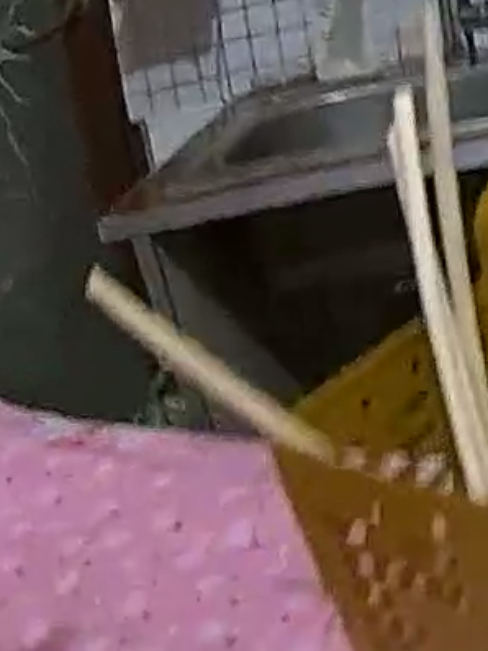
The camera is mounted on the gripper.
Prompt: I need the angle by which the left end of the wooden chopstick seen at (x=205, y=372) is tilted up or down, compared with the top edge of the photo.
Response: Up by 37 degrees

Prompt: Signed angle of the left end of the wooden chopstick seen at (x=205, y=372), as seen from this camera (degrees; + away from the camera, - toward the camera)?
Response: -4

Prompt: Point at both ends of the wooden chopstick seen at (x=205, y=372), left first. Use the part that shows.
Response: (x=86, y=279) and (x=329, y=461)

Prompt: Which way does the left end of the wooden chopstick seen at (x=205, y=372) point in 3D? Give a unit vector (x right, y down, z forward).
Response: x=-0.82, y=-0.57, z=-0.07

